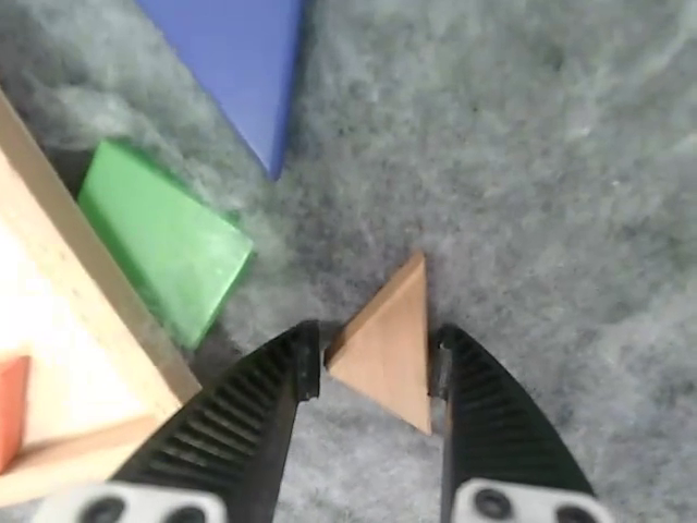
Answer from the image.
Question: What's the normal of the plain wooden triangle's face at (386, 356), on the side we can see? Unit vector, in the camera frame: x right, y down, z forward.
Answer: (-0.06, 0.42, -0.90)

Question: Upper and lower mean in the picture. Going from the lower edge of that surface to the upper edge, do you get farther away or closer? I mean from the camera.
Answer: closer

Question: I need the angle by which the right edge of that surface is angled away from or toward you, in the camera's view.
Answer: 0°

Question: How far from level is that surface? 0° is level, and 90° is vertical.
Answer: 3°

